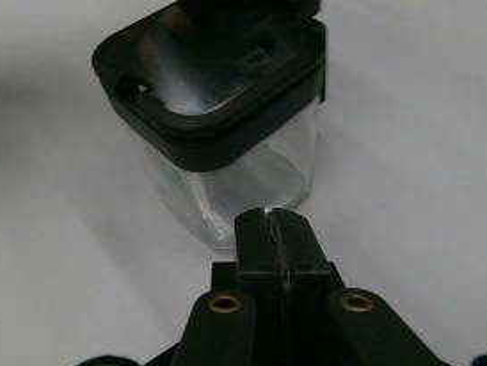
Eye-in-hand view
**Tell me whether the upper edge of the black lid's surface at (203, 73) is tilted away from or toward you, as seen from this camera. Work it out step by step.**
Normal (right, down, forward): [-0.09, -0.58, -0.81]
Result: Away

